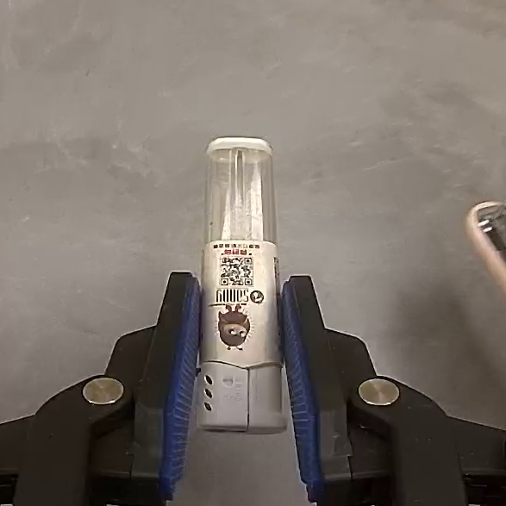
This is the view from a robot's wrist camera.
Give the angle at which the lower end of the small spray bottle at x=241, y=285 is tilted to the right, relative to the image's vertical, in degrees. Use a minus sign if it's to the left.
1

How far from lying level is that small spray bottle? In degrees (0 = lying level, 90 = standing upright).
1 degree

